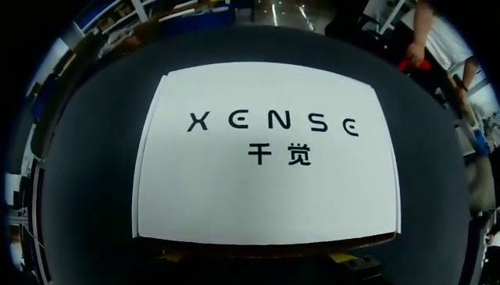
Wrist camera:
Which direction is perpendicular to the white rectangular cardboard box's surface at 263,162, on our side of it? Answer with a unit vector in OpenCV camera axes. [-0.01, -0.40, -0.91]
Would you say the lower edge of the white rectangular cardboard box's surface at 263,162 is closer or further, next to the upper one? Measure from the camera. Closer.
